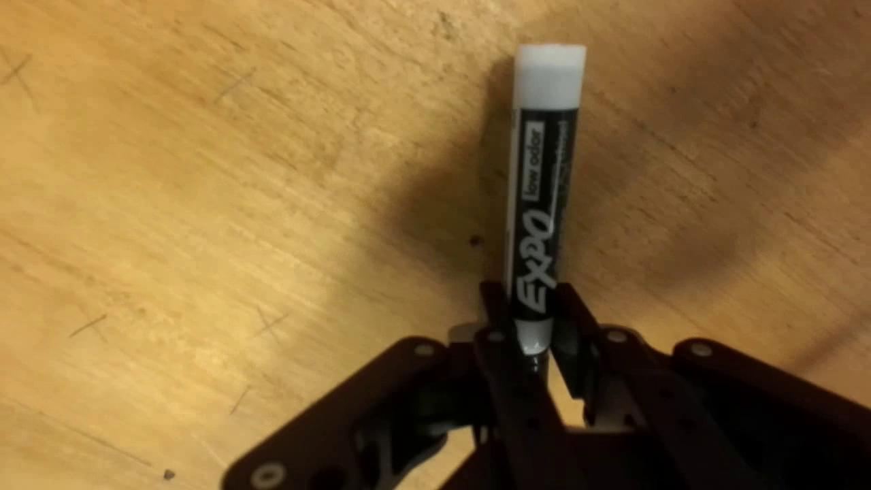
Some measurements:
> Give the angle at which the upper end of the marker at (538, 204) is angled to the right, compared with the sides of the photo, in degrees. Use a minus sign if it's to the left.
5
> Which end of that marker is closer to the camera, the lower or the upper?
Upper
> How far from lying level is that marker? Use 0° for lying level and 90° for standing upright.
1 degree
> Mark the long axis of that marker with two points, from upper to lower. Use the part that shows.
(551, 44) and (526, 355)
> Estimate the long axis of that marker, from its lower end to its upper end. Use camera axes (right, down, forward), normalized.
[0.00, -0.92, -0.39]
